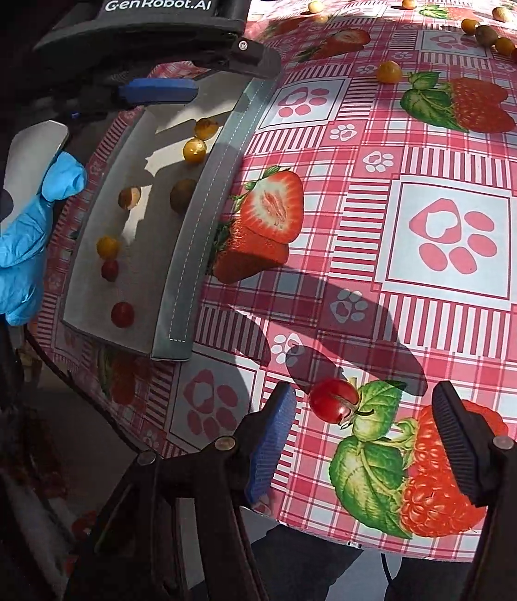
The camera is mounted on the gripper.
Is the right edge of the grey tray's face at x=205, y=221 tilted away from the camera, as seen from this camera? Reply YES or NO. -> YES
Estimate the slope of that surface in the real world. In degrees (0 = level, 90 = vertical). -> 85 degrees
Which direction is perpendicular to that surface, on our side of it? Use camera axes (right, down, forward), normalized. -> [0.88, 0.08, -0.47]
